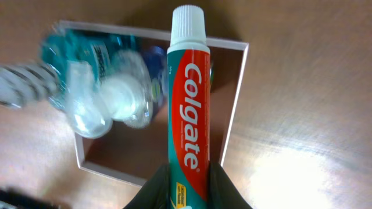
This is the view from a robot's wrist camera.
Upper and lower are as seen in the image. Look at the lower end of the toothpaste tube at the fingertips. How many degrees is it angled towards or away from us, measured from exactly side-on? 5° towards us
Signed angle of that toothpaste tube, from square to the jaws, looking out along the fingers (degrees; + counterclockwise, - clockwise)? 1
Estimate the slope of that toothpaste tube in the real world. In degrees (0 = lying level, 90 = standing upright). 23°
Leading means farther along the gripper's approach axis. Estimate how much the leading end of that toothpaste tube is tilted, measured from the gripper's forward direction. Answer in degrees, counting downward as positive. -61
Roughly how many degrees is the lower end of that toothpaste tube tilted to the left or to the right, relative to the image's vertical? 1° to the right
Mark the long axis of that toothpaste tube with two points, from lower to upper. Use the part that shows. (x=190, y=208) and (x=187, y=5)
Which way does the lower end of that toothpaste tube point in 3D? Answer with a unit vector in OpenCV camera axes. (0.01, 1.00, -0.08)
